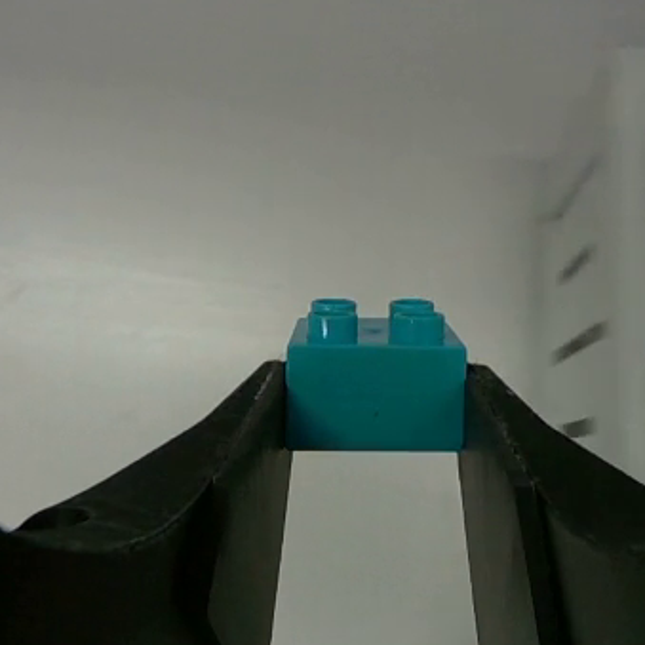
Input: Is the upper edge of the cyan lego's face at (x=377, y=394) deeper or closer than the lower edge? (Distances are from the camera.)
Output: closer
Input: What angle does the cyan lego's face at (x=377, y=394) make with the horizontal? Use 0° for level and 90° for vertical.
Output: 18 degrees
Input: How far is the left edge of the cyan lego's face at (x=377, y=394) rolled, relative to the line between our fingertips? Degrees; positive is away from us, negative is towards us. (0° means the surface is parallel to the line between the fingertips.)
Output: -2
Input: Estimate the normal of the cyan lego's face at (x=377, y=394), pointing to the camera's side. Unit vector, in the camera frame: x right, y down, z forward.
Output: x=-0.05, y=0.12, z=-0.99
